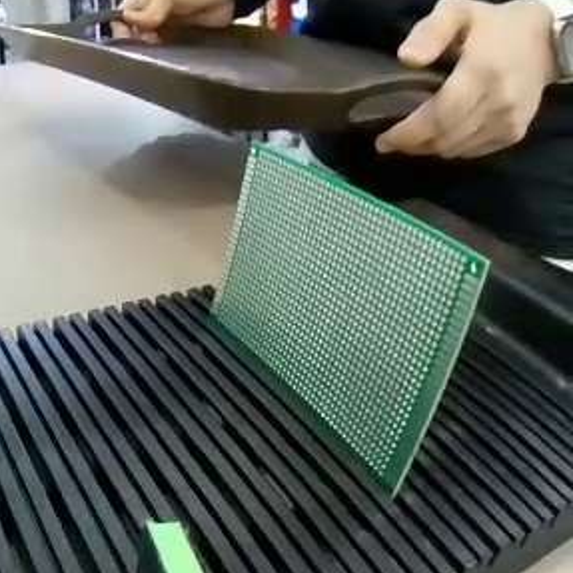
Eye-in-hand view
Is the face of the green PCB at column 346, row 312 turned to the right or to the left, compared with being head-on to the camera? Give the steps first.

Normal (right, down, forward): [-0.78, -0.02, -0.63]
Result: To the left.

